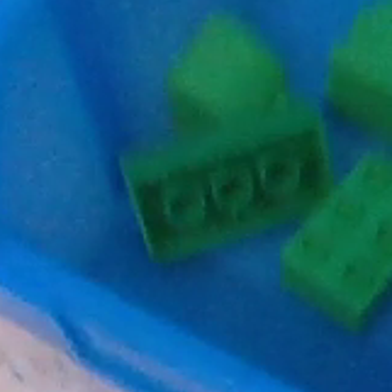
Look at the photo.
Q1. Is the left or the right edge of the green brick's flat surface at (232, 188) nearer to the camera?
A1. left

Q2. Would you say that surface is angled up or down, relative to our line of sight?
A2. down

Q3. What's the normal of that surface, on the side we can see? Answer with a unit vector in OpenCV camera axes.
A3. x=0.25, y=0.33, z=-0.91

